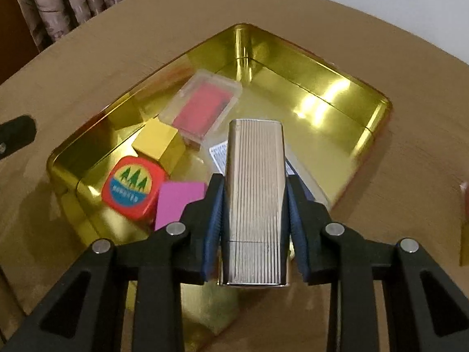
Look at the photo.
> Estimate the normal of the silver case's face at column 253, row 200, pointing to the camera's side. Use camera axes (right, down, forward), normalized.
x=-0.04, y=-0.39, z=-0.92
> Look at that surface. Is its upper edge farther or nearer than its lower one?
farther
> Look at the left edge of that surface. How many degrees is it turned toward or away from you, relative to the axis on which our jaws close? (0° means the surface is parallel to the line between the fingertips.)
2° toward
